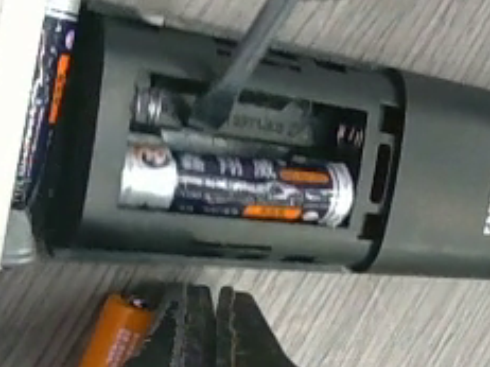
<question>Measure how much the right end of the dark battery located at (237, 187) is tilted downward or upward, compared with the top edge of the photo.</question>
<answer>downward by 5°</answer>
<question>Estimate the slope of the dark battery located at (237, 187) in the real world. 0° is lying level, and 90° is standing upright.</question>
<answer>1°</answer>
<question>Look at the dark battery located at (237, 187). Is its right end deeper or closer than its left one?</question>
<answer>deeper</answer>
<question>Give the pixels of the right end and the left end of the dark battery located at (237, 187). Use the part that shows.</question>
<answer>(353, 198) and (121, 176)</answer>
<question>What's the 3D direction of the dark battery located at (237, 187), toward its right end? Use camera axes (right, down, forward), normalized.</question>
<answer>(0.83, 0.08, 0.55)</answer>
